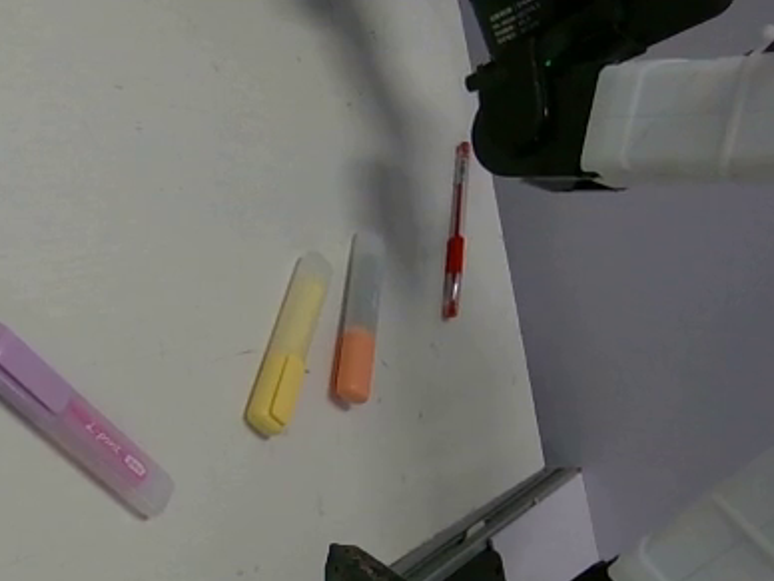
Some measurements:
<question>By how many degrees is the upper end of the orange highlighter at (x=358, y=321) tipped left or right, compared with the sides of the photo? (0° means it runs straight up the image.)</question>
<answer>6° right.</answer>
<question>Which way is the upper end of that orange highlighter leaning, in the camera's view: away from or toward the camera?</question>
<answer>Away.</answer>
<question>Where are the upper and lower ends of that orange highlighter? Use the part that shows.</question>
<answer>(x=367, y=234) and (x=349, y=404)</answer>
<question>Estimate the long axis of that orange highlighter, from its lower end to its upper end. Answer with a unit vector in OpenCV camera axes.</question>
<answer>[0.05, -0.83, 0.56]</answer>
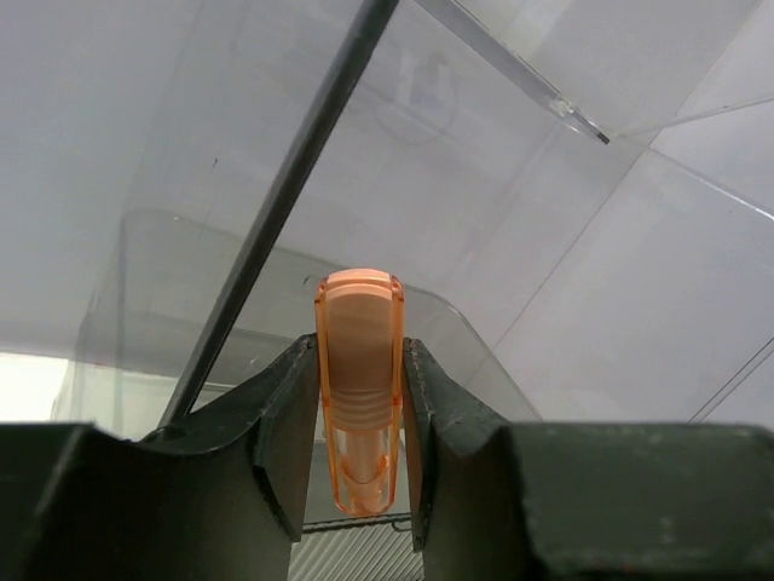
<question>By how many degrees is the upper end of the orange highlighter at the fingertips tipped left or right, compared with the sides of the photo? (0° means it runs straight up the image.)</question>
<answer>1° left.</answer>
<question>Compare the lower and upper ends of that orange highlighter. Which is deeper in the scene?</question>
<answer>Lower.</answer>
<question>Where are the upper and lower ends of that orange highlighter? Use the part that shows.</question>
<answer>(x=360, y=269) and (x=364, y=515)</answer>
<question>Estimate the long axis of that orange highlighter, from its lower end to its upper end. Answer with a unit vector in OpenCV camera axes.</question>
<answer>[0.00, -0.96, -0.29]</answer>
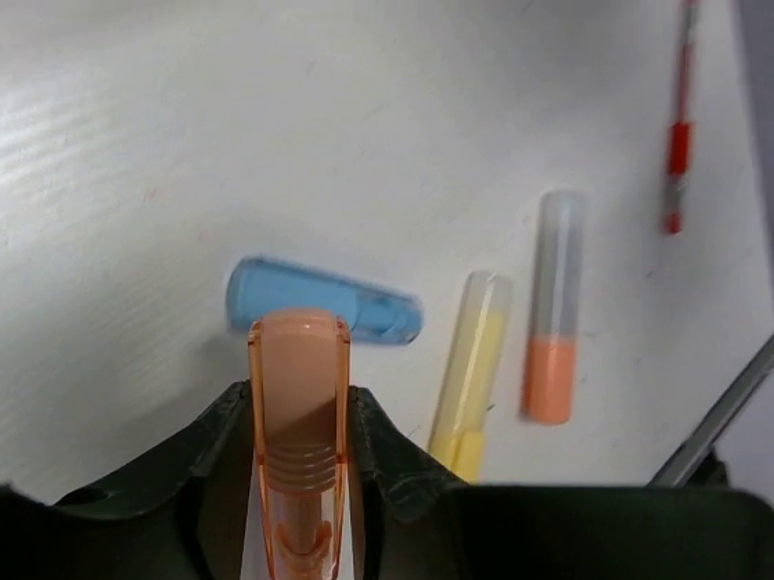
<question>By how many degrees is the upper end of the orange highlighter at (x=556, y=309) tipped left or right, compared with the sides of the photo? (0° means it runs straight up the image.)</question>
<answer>4° right.</answer>
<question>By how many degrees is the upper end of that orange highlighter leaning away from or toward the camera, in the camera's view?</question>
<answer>4° away.</answer>
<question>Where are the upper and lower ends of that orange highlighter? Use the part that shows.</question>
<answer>(x=564, y=191) and (x=547, y=424)</answer>
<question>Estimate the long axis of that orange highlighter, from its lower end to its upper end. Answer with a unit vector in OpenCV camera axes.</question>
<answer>[0.07, -0.99, 0.09]</answer>
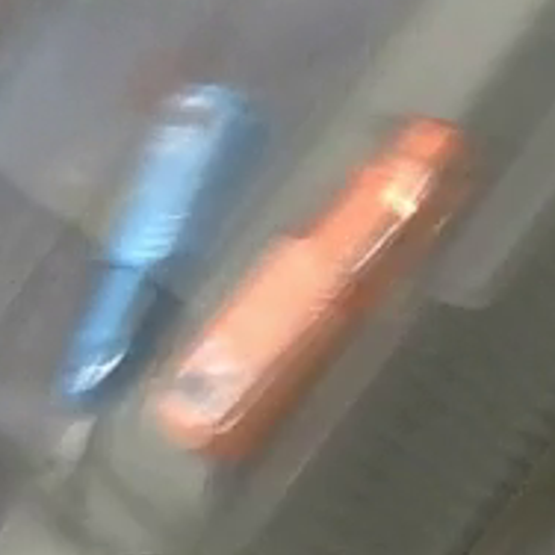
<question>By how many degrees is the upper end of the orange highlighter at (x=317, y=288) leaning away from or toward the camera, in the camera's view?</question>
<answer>4° away.</answer>
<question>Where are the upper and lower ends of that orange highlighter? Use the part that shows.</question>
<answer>(x=458, y=130) and (x=179, y=442)</answer>
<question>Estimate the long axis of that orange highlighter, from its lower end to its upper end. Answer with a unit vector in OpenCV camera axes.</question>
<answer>[0.67, -0.74, 0.04]</answer>
